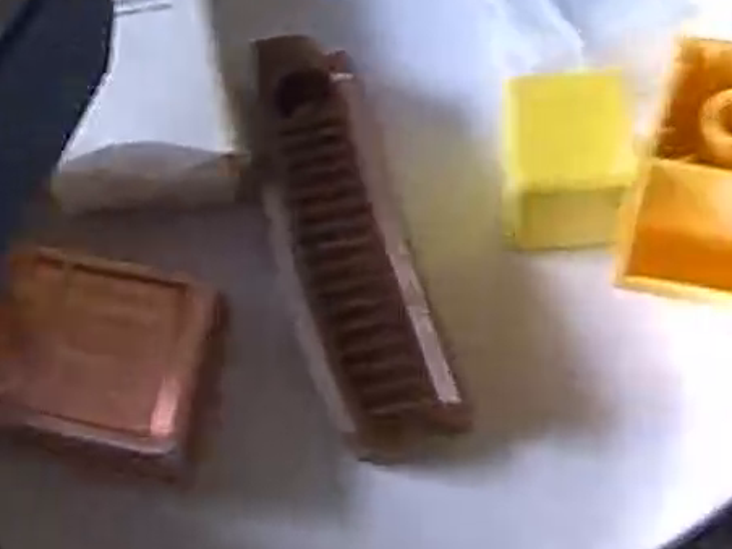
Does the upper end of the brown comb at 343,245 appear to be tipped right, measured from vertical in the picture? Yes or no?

No

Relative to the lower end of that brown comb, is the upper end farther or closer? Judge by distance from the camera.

Farther

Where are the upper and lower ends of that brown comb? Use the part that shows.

289,34 and 406,450

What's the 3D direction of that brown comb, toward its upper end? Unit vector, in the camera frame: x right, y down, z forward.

(-0.23, -0.86, 0.46)

